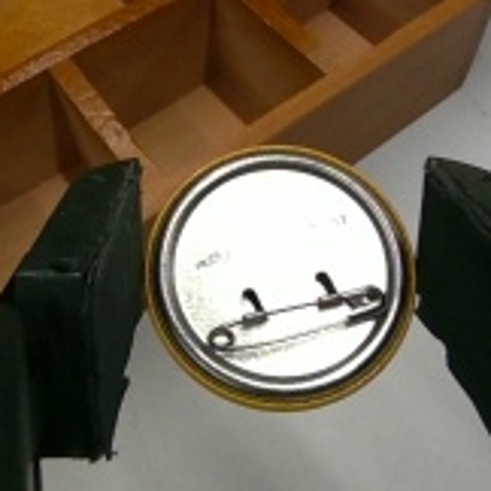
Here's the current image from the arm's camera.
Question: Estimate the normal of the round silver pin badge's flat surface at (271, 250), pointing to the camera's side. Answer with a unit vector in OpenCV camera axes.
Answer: (0.02, -0.29, -0.96)

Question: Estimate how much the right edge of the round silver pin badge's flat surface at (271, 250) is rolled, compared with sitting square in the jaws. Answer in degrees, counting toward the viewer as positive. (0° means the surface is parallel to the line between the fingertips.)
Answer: 1

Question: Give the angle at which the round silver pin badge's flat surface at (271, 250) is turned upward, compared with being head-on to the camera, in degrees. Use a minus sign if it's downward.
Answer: 16

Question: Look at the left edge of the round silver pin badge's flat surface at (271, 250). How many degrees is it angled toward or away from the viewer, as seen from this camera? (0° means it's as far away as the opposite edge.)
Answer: Toward by 3 degrees.

